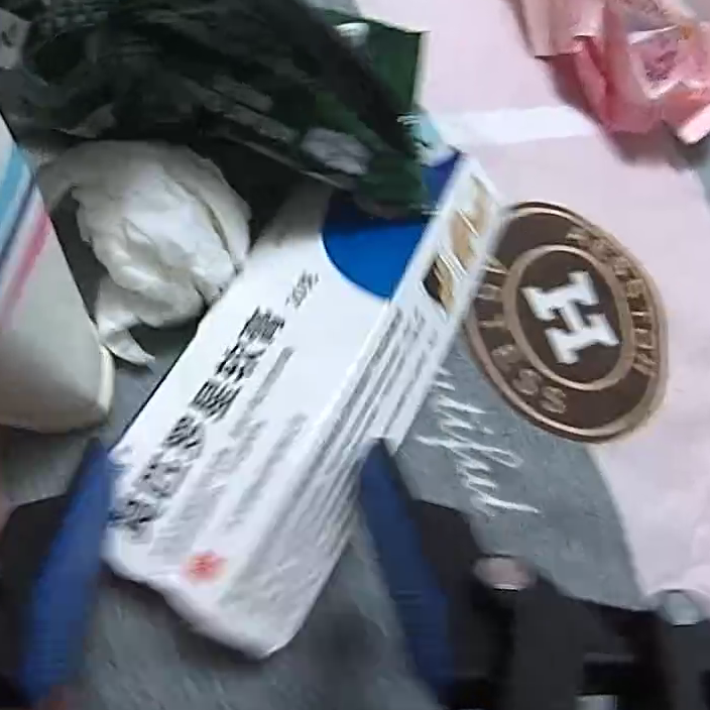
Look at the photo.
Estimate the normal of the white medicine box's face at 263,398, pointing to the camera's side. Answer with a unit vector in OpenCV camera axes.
[0.15, -0.41, -0.90]
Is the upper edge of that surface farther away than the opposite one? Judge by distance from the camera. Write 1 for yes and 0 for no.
1
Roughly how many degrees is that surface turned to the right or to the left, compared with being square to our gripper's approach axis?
left by 3°
